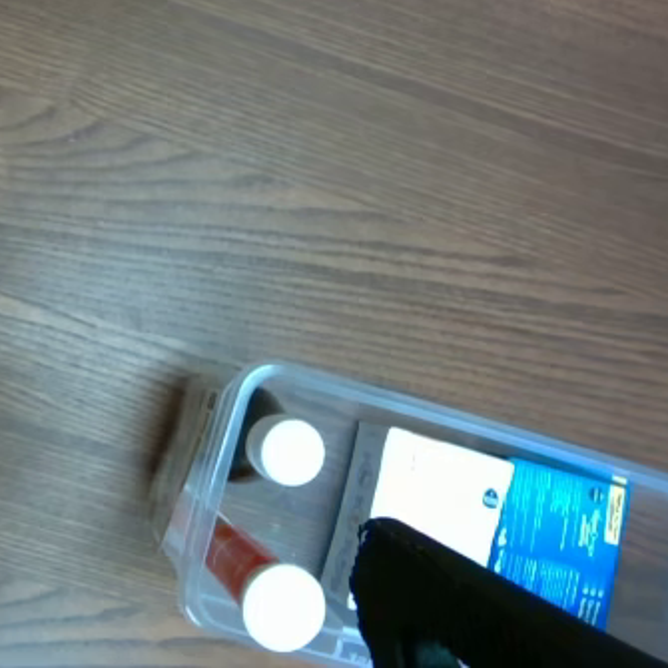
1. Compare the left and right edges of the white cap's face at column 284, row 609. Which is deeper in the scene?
right
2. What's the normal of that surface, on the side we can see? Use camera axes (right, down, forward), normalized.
[0.46, 0.00, -0.89]
